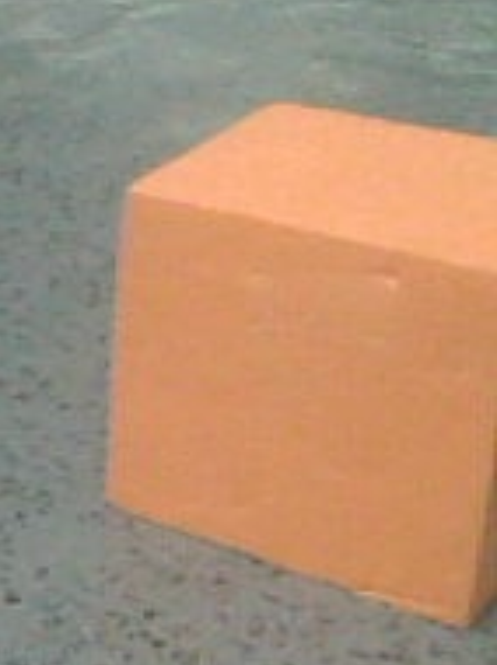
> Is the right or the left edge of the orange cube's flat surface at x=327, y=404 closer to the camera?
the right edge
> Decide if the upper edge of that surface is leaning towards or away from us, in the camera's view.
towards us
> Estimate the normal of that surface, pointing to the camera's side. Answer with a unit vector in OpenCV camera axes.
(-0.40, 0.35, -0.85)
